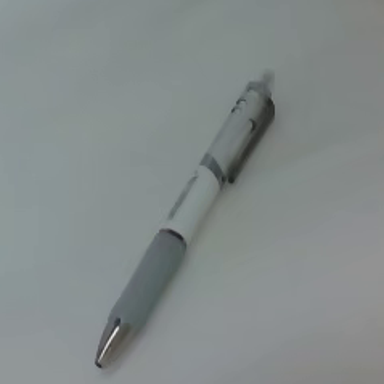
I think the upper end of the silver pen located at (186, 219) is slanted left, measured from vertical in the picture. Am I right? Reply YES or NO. NO
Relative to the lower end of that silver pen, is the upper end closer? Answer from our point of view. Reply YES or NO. NO
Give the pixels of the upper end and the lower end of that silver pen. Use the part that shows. (275, 75) and (96, 365)
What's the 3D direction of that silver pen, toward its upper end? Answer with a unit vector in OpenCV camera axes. x=0.43, y=-0.69, z=0.57
